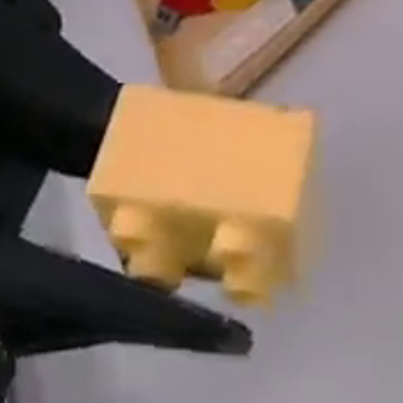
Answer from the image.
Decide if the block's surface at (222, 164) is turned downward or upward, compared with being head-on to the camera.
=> upward
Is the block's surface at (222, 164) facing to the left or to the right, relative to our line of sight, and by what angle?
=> 8° to the left
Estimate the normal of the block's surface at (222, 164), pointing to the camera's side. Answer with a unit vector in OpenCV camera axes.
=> x=-0.14, y=-0.39, z=-0.91
